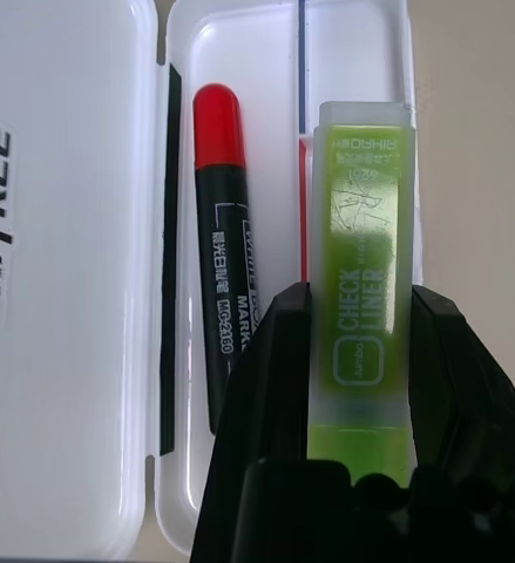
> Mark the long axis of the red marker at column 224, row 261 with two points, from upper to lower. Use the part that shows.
column 221, row 85 and column 227, row 432
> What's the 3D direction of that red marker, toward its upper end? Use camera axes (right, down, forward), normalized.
x=-0.03, y=-0.99, z=0.16
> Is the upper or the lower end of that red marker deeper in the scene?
The upper end.
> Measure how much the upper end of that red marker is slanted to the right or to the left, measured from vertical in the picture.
To the left by 1 degree.
